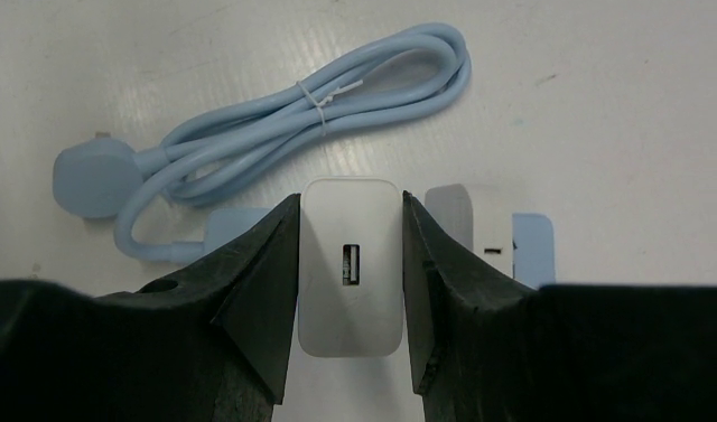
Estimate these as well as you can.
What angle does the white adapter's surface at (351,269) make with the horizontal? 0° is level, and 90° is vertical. 3°.
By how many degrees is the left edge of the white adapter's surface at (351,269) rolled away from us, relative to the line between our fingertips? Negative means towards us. -5
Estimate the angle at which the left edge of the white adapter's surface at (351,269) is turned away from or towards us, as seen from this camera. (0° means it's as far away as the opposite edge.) Towards by 2°.
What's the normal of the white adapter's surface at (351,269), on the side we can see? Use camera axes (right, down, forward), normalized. (0.06, -0.02, -1.00)
